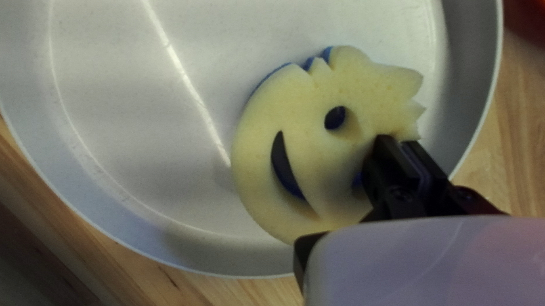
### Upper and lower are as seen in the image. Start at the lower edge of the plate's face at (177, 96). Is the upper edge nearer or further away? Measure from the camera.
Nearer.

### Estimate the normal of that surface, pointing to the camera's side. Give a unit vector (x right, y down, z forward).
(0.05, 0.39, -0.92)

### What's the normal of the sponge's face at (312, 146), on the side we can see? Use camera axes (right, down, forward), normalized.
(-0.05, 0.22, -0.97)

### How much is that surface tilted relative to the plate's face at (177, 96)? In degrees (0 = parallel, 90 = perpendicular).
12 degrees.

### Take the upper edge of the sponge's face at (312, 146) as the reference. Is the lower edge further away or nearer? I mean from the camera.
Further away.

